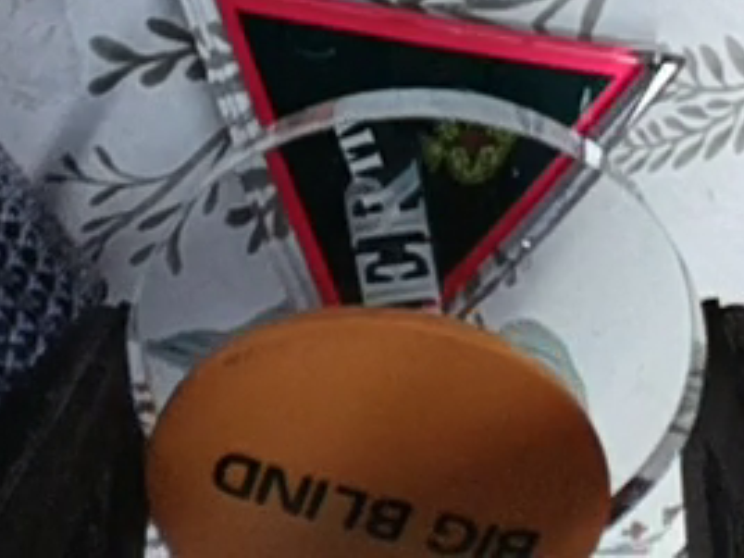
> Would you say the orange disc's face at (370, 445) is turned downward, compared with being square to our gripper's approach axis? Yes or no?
no
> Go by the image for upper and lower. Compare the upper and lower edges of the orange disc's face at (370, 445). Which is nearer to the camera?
upper
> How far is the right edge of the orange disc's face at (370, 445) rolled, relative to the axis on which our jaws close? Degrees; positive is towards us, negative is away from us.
0
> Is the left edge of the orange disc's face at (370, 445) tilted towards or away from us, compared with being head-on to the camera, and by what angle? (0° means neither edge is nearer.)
away by 3 degrees
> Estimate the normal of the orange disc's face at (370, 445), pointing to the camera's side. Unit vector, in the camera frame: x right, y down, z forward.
[-0.05, 0.37, -0.93]
